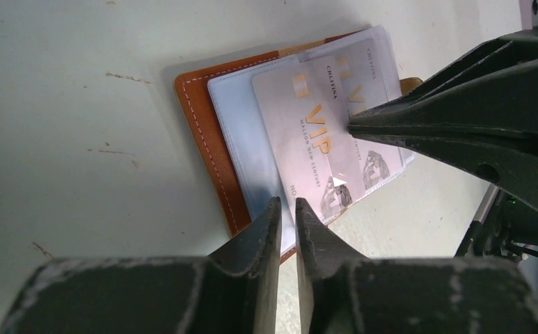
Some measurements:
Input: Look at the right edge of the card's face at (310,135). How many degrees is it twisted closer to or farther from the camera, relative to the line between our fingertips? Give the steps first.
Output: Normal (right, down, forward): [0.53, 0.07, -0.84]
Line between the fingertips: [1.00, -0.01, -0.07]
Result: Farther from the camera by 36°.
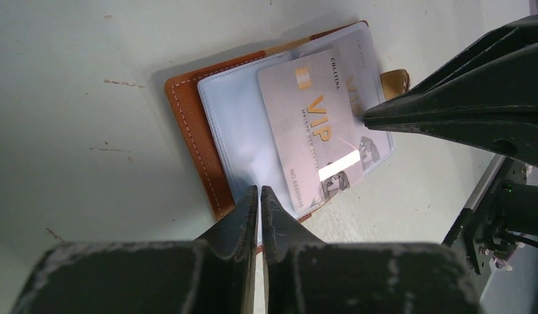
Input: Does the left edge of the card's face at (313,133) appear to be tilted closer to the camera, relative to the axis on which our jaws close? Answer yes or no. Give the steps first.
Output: Normal (right, down, forward): [0.50, 0.13, -0.85]
Line between the fingertips: [1.00, -0.01, 0.02]
Result: Yes.
